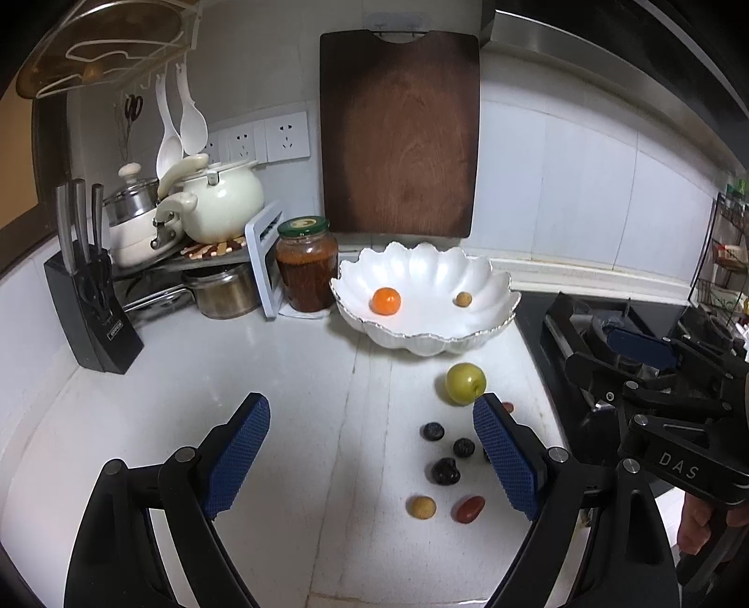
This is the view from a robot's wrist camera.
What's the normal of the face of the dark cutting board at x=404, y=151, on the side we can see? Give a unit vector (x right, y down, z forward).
(-0.10, 0.53, -0.84)

